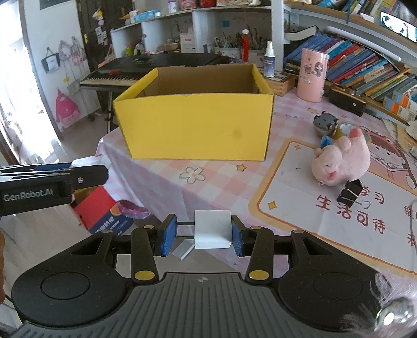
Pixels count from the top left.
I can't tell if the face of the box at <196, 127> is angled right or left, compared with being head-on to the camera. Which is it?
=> left
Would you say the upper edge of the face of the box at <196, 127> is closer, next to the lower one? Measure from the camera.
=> yes
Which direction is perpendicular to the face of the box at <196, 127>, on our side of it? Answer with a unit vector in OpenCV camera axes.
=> (-0.09, 0.69, -0.72)
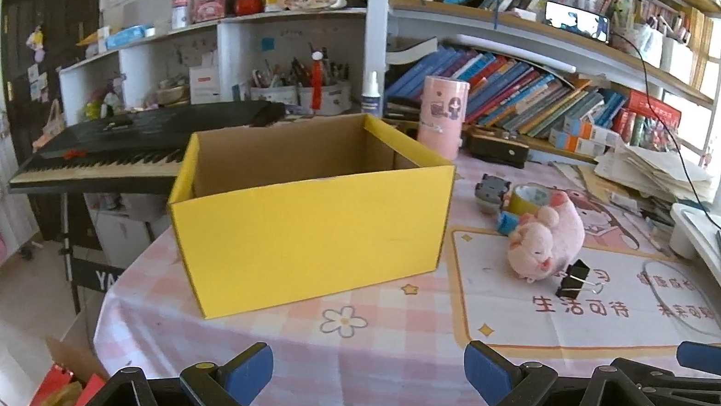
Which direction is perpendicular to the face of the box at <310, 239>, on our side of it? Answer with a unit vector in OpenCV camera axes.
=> (0.35, 0.45, -0.82)
